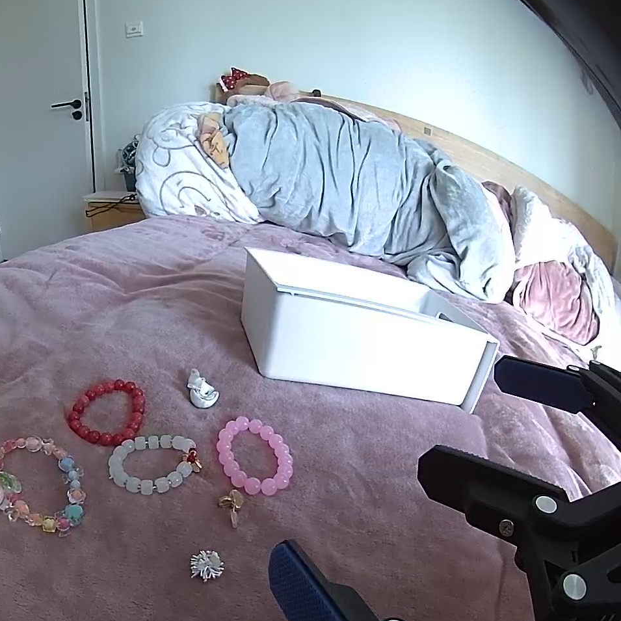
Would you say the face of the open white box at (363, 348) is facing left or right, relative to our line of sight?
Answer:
right
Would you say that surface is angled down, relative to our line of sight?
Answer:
yes
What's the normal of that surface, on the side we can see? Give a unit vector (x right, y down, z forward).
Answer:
x=0.26, y=0.44, z=-0.86
